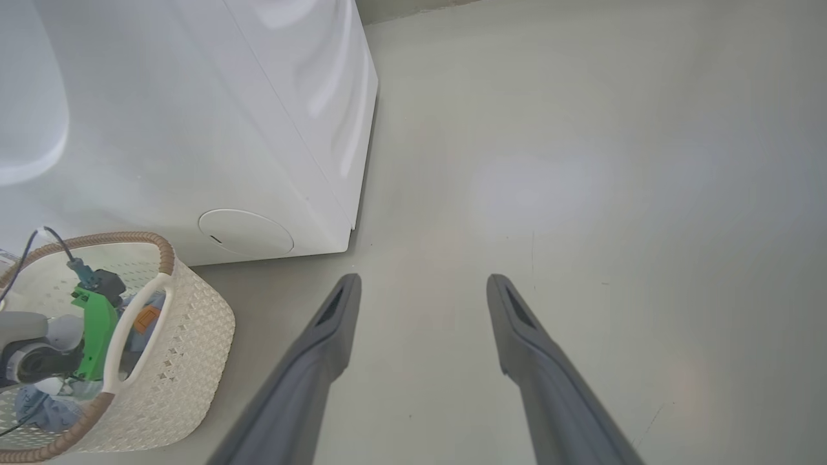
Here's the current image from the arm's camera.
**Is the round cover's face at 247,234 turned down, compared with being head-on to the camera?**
Yes.

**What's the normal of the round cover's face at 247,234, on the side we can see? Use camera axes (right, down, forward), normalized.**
(0.00, 0.83, -0.55)

